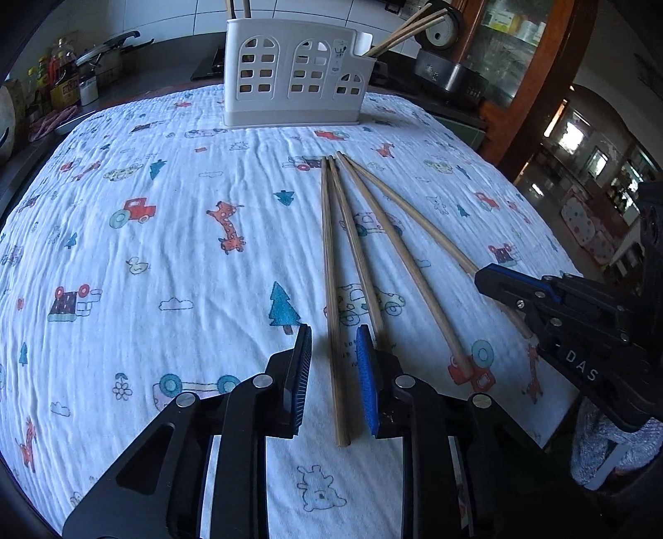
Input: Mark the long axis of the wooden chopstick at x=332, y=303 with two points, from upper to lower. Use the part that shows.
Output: x=322, y=157 and x=342, y=447
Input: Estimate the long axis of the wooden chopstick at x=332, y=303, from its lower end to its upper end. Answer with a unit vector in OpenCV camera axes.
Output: [-0.06, -0.83, 0.56]
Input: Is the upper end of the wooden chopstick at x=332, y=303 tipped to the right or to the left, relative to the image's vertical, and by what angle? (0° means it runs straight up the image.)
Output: 4° to the left
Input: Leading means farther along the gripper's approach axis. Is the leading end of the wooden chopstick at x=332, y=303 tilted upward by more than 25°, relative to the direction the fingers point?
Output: yep
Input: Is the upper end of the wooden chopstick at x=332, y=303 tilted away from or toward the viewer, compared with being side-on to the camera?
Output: away from the viewer
